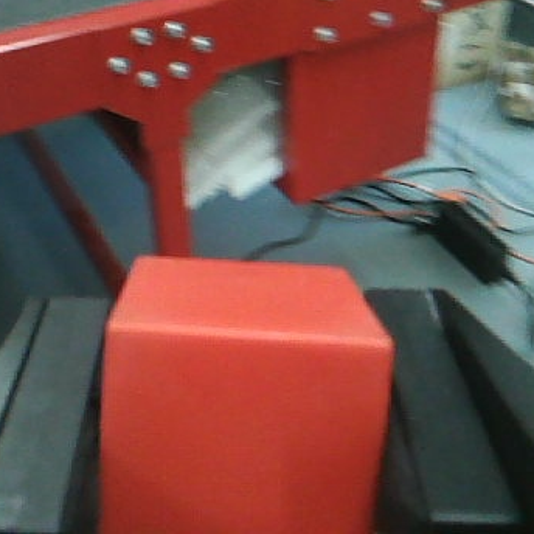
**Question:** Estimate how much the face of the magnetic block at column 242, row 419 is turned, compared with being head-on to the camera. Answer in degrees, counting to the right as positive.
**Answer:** 0

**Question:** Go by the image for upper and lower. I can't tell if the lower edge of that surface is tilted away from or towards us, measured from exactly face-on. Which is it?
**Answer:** away

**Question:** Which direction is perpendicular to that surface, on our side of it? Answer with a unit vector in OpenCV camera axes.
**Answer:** [0.03, 0.35, -0.94]

